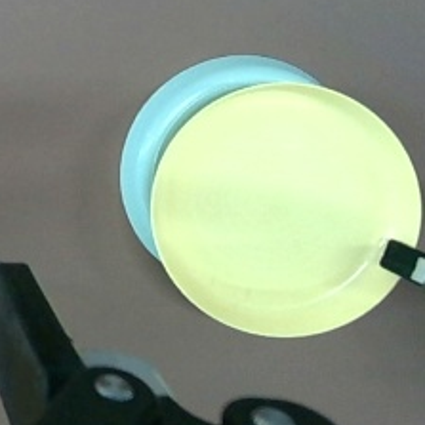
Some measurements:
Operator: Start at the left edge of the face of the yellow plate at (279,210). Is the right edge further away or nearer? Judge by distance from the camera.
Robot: Further away.
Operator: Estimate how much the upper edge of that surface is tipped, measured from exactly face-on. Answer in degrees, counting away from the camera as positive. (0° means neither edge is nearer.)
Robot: -18
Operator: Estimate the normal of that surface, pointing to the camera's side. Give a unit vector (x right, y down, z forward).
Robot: (0.42, 0.29, -0.86)
